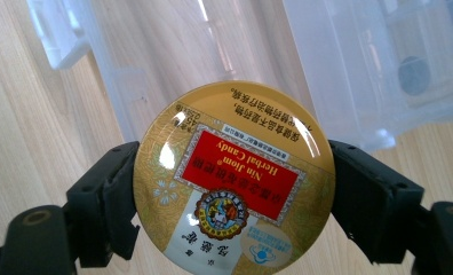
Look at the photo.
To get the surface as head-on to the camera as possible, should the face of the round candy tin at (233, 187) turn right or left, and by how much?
Turn it 6° left
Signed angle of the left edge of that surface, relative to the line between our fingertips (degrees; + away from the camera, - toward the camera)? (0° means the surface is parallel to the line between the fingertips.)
0
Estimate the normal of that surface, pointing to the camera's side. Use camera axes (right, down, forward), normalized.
[0.07, 0.07, -1.00]
